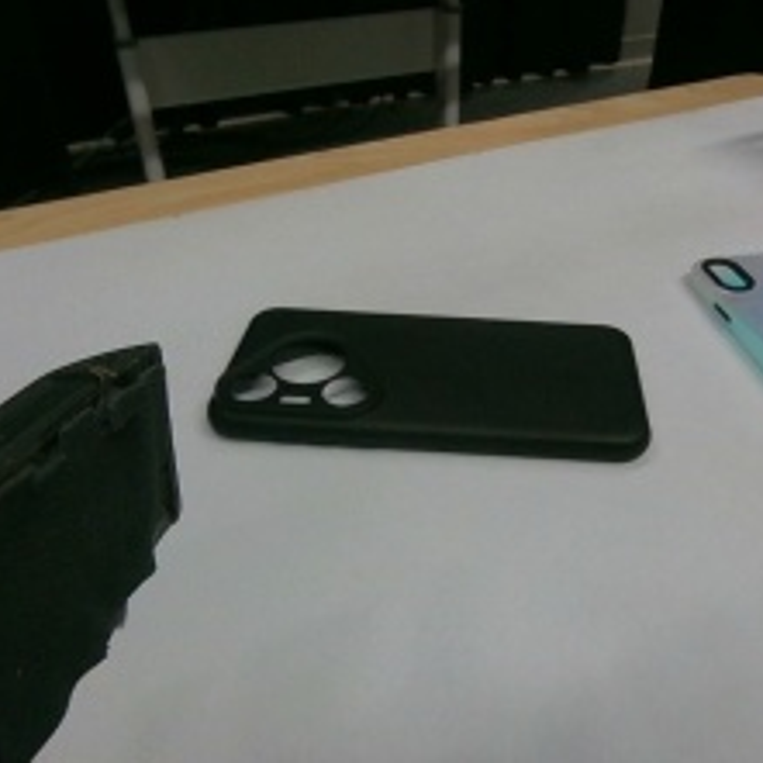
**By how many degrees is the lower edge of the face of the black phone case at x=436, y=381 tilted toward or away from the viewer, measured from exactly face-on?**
50 degrees toward

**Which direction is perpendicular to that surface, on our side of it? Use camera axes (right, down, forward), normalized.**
[-0.03, -0.77, -0.64]

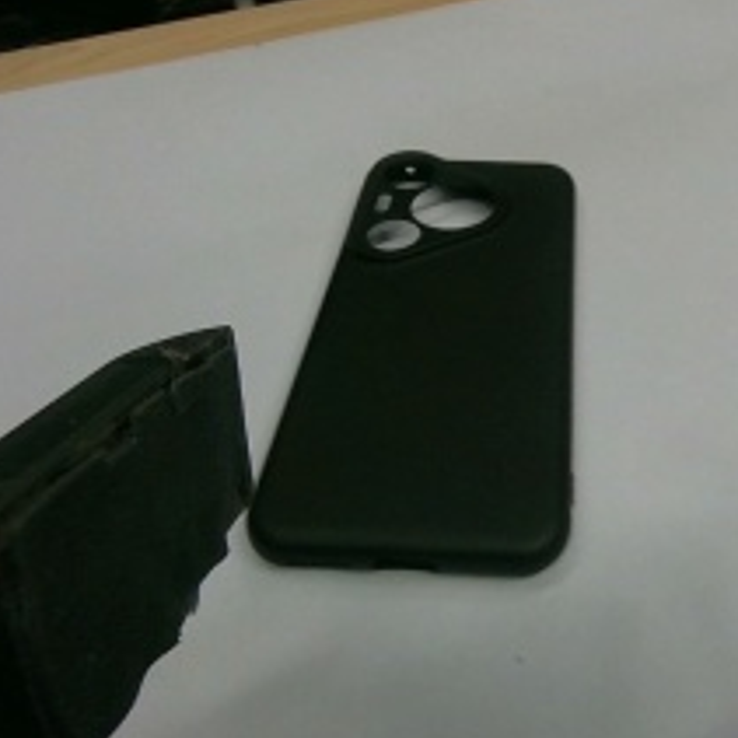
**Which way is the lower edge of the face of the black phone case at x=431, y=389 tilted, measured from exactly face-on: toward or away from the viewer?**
toward

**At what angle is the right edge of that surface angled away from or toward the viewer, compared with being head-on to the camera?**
6 degrees toward

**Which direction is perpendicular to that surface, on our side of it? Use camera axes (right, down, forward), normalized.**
[-0.14, -0.67, -0.73]

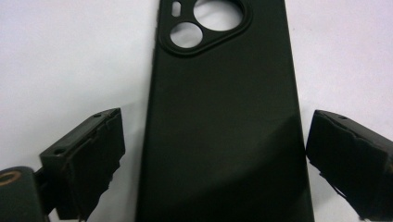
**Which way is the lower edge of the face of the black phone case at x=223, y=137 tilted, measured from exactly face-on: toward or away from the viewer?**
toward

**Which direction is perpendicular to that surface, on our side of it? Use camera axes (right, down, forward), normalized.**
[0.02, -0.28, -0.96]

